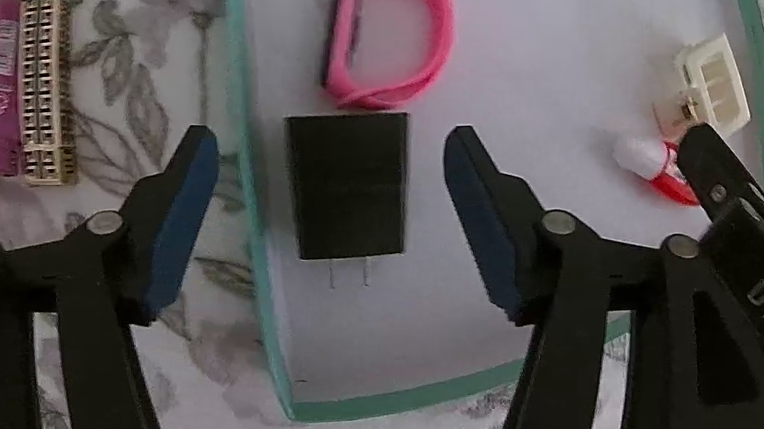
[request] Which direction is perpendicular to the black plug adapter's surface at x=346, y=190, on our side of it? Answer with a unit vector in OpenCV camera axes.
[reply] (0.17, 0.24, -0.96)
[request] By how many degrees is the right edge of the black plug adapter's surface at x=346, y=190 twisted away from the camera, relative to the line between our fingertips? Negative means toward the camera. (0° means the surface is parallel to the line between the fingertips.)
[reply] 2
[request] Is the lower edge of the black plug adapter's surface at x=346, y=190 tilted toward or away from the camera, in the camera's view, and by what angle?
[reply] 11° away
